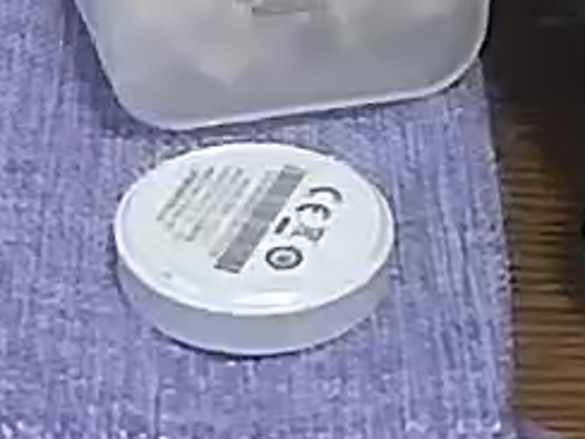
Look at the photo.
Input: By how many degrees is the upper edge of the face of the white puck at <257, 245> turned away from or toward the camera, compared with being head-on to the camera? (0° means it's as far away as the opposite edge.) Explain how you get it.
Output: Normal (right, down, forward): [0.01, -0.77, -0.63]
Result: 50 degrees away
